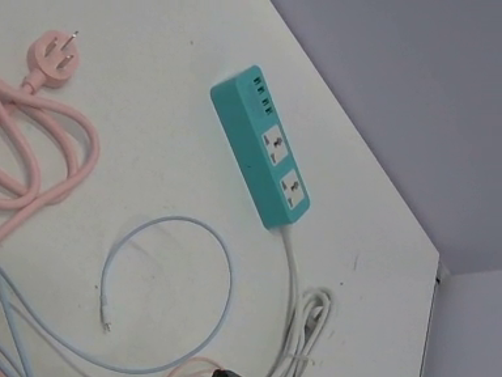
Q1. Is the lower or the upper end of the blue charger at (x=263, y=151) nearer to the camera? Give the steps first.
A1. Ends: lower (x=291, y=223); upper (x=233, y=76)
Axis, upper to lower (right, down, forward): [0.39, 0.89, 0.23]
Result: Upper.

